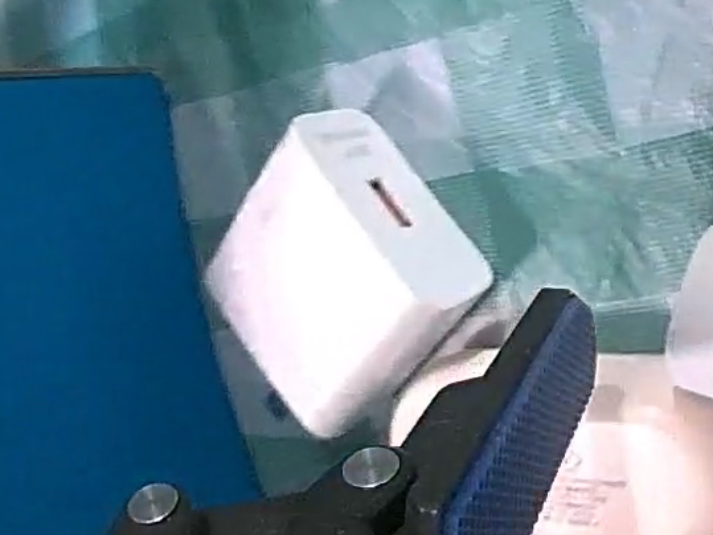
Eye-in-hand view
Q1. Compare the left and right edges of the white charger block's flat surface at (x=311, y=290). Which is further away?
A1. left

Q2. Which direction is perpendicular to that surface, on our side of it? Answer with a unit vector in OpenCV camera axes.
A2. [-0.63, 0.24, -0.74]

